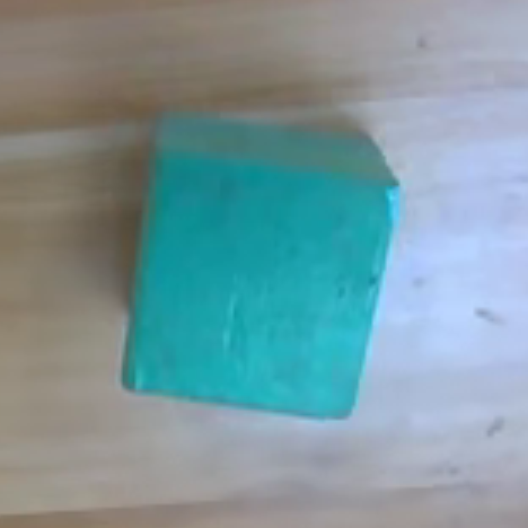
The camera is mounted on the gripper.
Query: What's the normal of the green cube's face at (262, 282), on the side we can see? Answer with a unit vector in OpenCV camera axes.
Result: (0.04, 0.25, -0.97)
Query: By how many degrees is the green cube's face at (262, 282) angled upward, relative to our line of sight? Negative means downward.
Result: -15
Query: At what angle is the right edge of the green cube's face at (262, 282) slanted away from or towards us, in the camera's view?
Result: away by 2°
